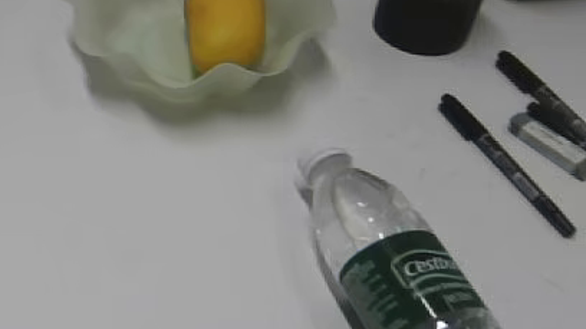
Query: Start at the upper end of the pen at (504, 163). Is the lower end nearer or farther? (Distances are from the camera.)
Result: nearer
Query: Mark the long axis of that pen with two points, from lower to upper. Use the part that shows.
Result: (572, 234) and (441, 97)
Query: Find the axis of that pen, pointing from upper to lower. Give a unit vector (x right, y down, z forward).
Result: x=0.45, y=0.67, z=-0.60
